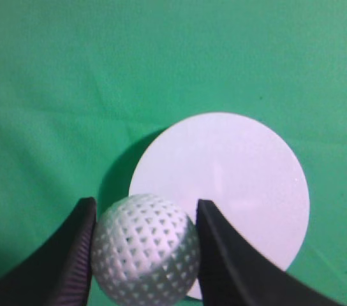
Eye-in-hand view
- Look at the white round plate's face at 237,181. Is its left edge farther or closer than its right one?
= closer
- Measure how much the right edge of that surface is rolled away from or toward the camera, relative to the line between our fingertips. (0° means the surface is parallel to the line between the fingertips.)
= 0°
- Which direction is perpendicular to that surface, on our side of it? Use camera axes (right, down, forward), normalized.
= (0.09, -0.01, -1.00)
